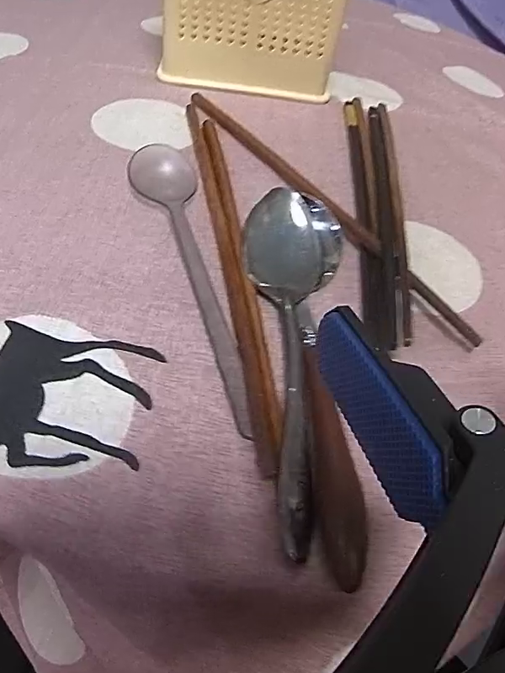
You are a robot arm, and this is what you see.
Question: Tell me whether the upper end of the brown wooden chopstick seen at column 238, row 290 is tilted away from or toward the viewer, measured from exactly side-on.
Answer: away from the viewer

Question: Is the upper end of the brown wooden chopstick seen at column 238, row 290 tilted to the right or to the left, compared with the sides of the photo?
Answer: to the left

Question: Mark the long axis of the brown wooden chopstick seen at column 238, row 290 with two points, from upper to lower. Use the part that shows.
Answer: column 190, row 102 and column 275, row 477

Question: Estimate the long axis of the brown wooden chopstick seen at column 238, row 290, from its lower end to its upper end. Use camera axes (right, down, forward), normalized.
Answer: (-0.19, -0.79, 0.58)

